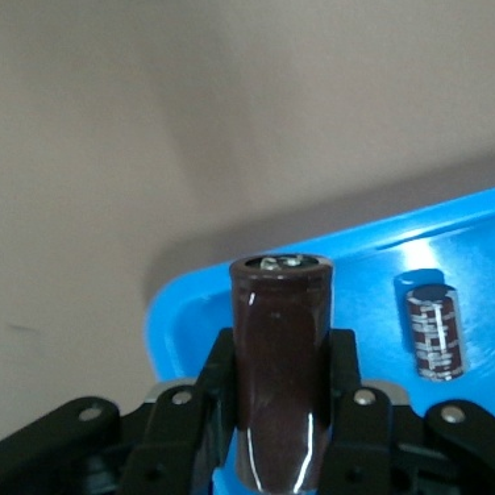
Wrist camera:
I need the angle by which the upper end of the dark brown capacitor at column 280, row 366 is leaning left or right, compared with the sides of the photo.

2 degrees left

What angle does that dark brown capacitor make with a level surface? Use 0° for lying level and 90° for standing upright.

8 degrees

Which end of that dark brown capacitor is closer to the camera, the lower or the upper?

The upper end

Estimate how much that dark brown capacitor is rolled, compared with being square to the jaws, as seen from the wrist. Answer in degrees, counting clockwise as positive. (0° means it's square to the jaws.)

-1

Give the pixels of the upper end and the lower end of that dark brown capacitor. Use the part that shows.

column 276, row 254 and column 284, row 494

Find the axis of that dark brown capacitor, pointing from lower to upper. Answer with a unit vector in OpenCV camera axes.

x=-0.04, y=-0.99, z=-0.13

